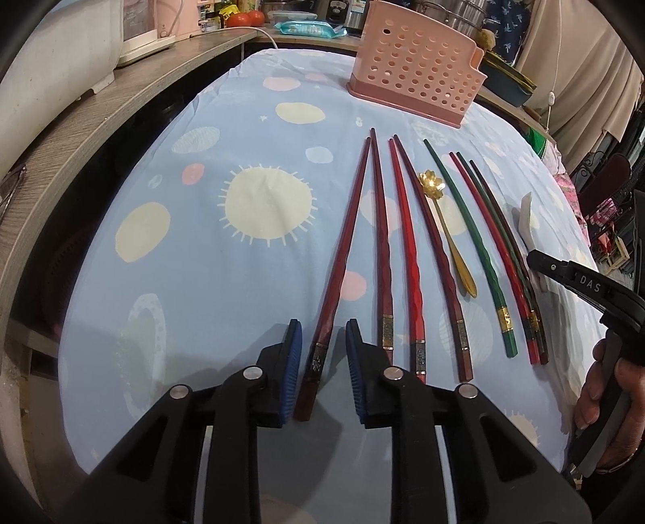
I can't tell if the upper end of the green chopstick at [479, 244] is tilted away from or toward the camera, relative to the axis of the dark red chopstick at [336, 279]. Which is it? Toward
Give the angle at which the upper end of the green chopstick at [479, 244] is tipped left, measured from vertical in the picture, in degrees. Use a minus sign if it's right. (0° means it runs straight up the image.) 22
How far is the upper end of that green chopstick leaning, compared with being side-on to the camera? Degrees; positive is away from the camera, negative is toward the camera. 29
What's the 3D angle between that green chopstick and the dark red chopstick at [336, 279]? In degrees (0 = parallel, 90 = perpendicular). 18 degrees
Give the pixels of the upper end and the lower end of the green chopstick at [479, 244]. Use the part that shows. [424, 139] and [513, 357]
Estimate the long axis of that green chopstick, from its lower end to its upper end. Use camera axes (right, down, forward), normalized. x=-0.08, y=-0.87, z=0.48
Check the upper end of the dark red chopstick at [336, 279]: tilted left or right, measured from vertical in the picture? Right
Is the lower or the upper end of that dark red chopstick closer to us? Lower
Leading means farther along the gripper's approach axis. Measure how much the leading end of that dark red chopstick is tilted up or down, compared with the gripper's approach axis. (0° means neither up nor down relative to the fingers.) Up by 43 degrees
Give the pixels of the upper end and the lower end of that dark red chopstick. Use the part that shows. [368, 137] and [300, 420]
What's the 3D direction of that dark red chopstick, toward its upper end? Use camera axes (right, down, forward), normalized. x=0.23, y=-0.83, z=0.51
